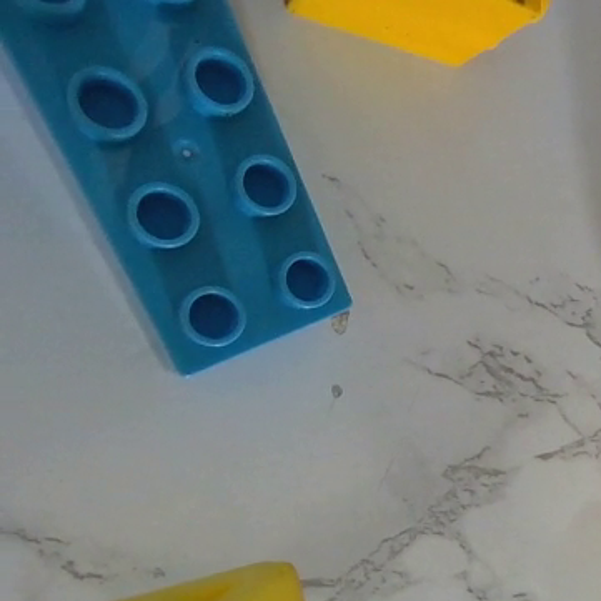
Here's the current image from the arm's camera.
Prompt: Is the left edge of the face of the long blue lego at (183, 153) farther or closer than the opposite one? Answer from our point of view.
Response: closer

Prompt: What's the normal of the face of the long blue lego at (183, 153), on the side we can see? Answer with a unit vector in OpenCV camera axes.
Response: x=0.30, y=-0.01, z=-0.95

